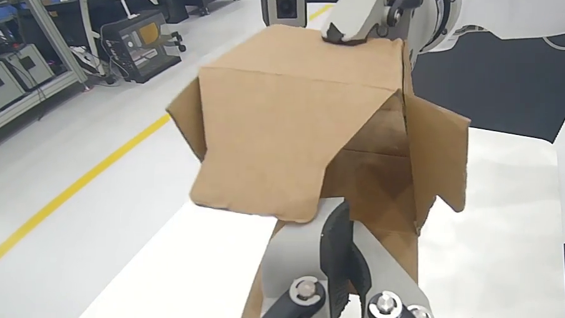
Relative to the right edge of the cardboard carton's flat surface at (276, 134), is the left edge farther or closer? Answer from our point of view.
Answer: farther
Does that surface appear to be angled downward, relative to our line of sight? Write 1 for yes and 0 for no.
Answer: 0
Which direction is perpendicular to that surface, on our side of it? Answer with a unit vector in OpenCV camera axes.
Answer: x=-0.22, y=-0.37, z=-0.90
